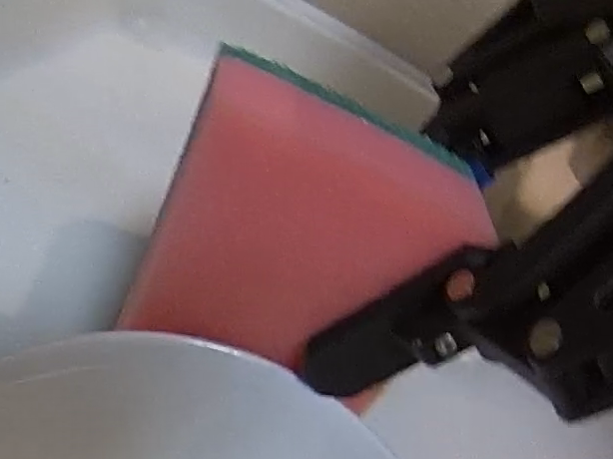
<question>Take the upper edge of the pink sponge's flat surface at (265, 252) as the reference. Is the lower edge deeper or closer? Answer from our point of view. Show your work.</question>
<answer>Normal (right, down, forward): [-0.24, 0.47, -0.85]
Result: deeper</answer>
